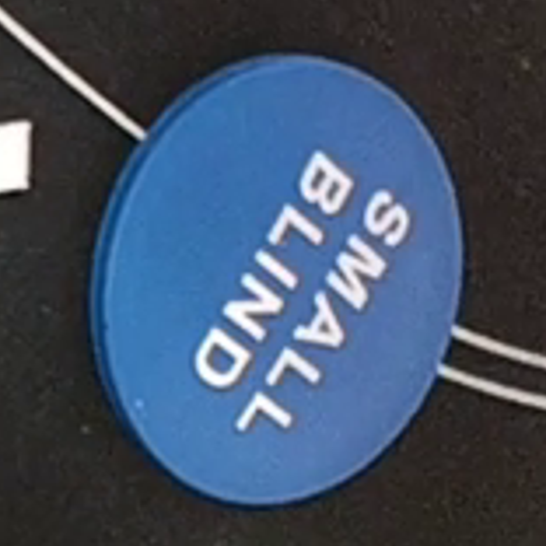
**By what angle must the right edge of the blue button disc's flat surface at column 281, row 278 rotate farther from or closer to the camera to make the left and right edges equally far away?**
turn it 32 degrees closer to the camera

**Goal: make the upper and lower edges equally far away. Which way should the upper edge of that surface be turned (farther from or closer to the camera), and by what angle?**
turn it 12 degrees farther from the camera

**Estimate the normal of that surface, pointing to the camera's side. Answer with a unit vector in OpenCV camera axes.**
x=0.51, y=0.17, z=-0.84

